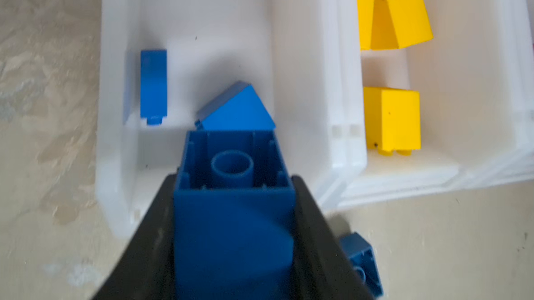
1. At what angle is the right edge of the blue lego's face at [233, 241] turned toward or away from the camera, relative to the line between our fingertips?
Away by 5°
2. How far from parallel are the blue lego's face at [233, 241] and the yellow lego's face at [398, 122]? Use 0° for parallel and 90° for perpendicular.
7°
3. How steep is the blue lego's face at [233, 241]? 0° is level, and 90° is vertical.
7°
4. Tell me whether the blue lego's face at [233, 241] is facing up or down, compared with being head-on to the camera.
Down
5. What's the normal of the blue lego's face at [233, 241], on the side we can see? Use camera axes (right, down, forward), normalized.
[0.18, 0.25, -0.95]
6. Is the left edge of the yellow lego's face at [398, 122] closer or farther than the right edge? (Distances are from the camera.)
Closer
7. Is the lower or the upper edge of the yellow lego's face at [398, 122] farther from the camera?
Lower
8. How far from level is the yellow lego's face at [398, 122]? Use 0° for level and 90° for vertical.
1°
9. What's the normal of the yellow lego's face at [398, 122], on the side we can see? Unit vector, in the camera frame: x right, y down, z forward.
[0.29, 0.25, -0.92]
